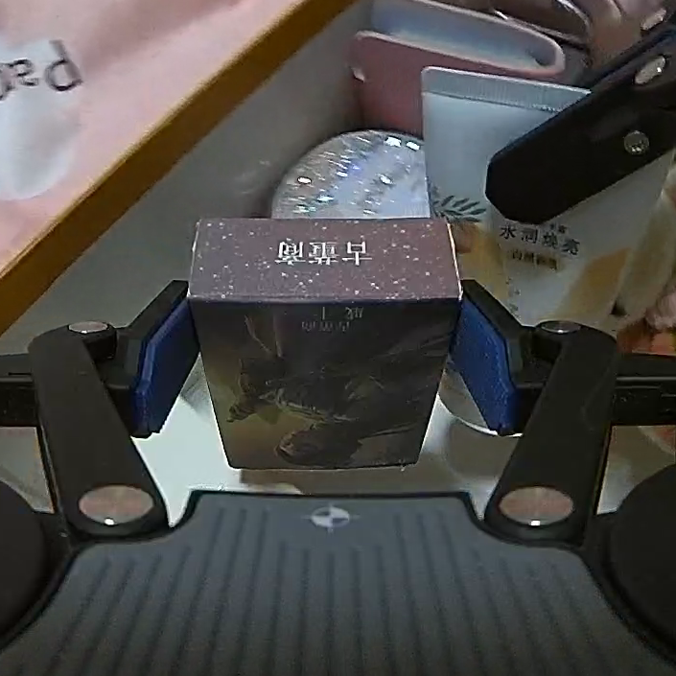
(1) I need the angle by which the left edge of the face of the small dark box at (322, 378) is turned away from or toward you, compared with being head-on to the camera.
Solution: 0 deg
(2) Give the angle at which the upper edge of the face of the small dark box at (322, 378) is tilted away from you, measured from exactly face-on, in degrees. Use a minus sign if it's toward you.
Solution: -52
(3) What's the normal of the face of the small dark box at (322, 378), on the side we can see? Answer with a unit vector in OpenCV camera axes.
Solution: x=0.01, y=0.76, z=-0.66
